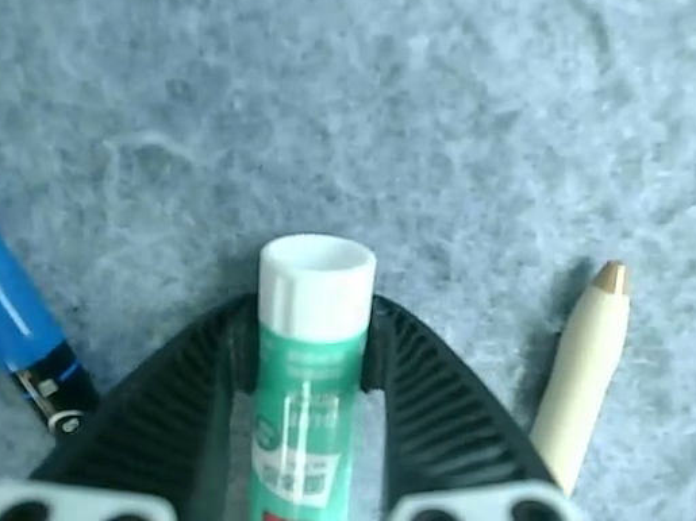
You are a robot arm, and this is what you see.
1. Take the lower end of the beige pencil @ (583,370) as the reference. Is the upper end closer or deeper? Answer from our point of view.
Closer.
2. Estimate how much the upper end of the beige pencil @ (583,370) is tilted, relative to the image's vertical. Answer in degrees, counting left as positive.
-19
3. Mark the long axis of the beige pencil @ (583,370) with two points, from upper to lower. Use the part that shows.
(621,262) and (543,483)
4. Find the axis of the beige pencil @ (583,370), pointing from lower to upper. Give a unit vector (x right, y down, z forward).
[0.21, -0.91, -0.35]
